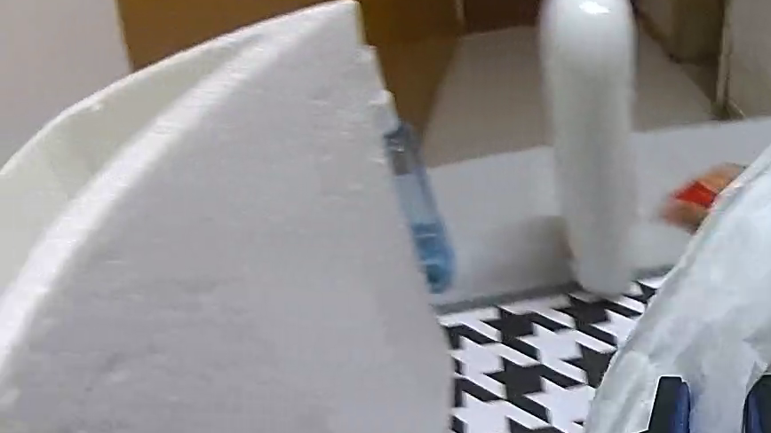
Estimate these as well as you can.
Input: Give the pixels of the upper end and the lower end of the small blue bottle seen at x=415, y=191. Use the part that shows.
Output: x=387, y=91 and x=449, y=289
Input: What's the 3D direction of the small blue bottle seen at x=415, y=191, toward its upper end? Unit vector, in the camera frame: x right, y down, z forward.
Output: x=-0.33, y=-0.84, z=-0.43
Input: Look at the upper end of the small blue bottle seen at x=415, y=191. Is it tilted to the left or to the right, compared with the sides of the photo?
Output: Left.
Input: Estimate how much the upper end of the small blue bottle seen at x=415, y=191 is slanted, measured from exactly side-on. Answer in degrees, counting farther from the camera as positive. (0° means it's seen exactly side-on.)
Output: -25
